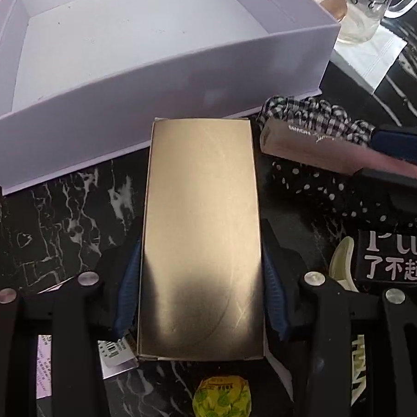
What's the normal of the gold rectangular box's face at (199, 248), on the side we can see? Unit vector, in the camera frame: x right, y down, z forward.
x=0.01, y=-0.32, z=-0.95

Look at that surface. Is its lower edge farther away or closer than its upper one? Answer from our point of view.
closer

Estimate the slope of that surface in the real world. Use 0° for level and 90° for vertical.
1°

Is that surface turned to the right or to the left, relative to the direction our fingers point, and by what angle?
left by 3°

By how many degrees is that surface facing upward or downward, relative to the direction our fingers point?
up by 45°

